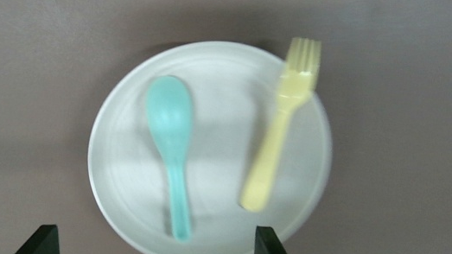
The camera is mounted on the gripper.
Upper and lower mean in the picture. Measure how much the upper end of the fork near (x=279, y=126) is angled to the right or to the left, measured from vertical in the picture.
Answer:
21° to the right.
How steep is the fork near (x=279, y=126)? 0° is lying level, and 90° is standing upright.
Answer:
12°.
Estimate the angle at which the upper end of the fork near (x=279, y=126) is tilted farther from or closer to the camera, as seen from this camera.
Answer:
25° closer to the camera.
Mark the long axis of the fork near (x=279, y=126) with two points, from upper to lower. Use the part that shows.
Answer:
(x=312, y=40) and (x=247, y=210)
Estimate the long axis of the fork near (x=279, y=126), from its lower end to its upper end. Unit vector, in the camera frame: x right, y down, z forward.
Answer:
[0.25, -0.86, -0.44]
